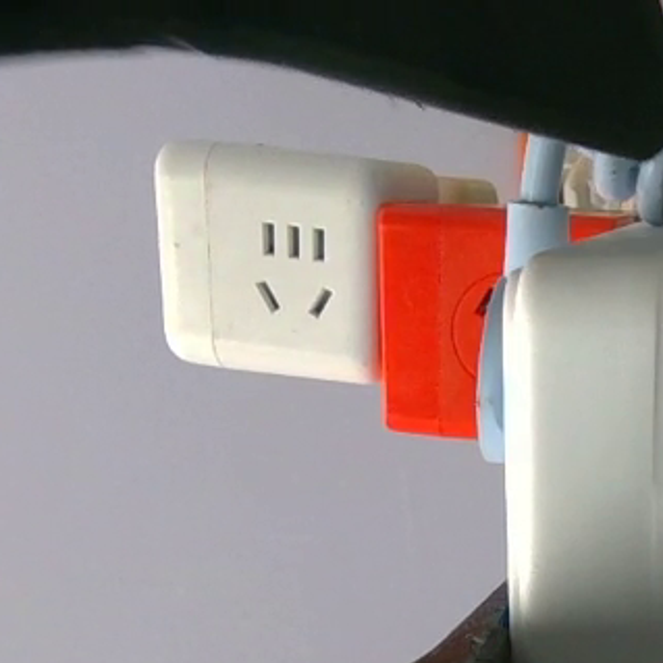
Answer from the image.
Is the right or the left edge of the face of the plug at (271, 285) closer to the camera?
The right edge

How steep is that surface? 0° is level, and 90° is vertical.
68°

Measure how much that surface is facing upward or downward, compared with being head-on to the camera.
4° downward

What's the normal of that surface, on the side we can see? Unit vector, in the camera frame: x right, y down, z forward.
[-0.41, 0.10, -0.91]

